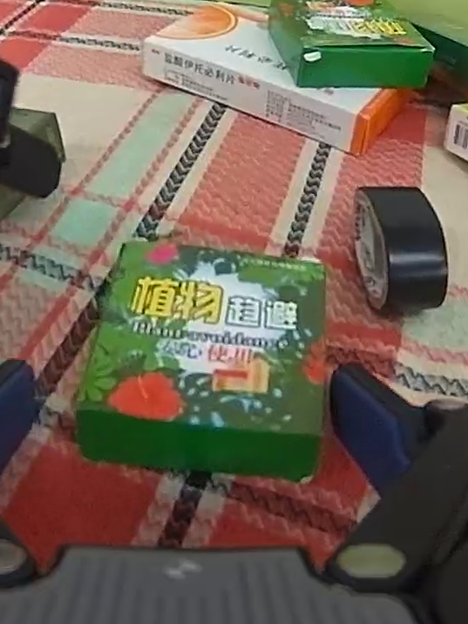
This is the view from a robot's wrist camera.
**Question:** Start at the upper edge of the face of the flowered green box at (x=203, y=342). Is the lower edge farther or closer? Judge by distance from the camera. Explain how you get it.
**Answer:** Normal (right, down, forward): [0.03, -0.61, -0.79]
Result: Closer

